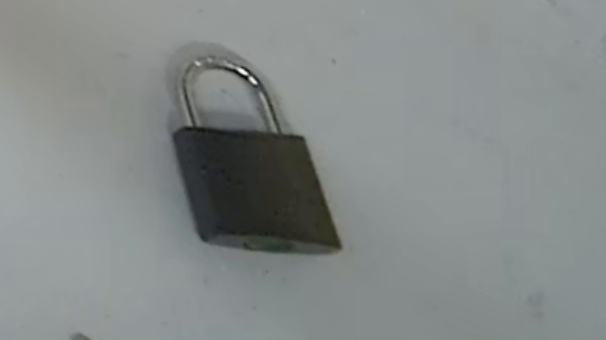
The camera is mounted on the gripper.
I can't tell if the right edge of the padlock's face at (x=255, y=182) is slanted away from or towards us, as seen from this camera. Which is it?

away

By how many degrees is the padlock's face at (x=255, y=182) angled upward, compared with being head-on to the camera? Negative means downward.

21

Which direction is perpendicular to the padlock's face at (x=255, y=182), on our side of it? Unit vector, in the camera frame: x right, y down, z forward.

x=0.40, y=-0.35, z=-0.85

